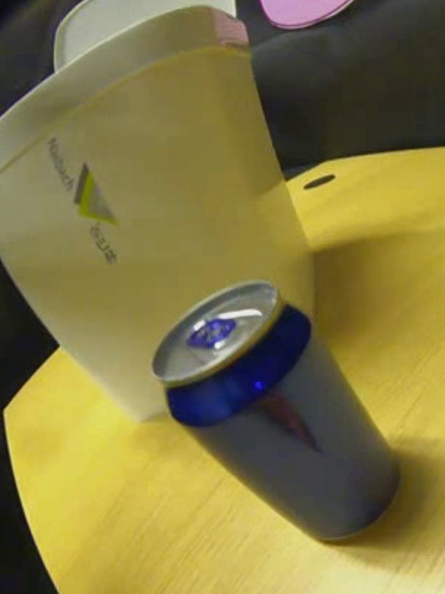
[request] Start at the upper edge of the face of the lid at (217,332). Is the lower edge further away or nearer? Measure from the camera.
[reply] Nearer.
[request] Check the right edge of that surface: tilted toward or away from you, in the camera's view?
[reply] Toward me.
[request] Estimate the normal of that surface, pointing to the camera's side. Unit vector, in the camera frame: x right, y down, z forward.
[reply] [-0.49, -0.78, -0.39]
